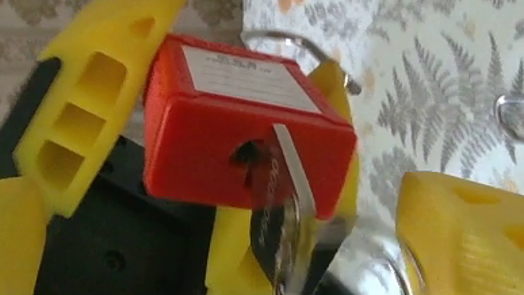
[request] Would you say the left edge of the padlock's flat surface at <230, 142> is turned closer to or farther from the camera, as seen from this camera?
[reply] Closer to the camera
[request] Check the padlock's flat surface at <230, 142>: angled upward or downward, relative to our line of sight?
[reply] Downward
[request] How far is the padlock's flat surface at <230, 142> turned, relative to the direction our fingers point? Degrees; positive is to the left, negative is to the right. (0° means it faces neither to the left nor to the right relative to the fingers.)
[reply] -5
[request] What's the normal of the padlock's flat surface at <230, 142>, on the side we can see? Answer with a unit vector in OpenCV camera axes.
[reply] (0.18, 0.50, -0.85)
